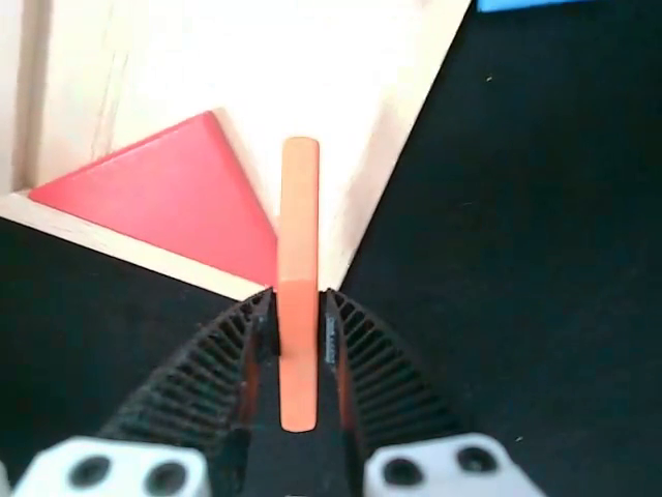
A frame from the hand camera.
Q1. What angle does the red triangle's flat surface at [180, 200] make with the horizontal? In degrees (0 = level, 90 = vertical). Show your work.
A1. Normal (right, down, forward): (-0.03, 0.45, -0.89)
Up: (-0.02, 0.45, -0.89)
Result: 1°.

